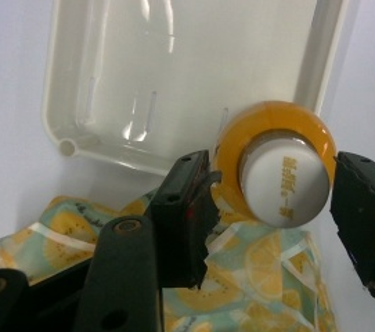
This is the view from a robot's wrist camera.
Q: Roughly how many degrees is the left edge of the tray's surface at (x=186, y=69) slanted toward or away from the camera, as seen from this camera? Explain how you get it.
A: Normal (right, down, forward): (-0.20, 0.18, -0.96)
Result: 12° away from the camera.
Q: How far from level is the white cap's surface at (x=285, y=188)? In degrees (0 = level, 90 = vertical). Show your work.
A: Normal (right, down, forward): (-0.18, 0.22, -0.96)
Up: (-0.20, 0.19, -0.96)
Result: 2°.
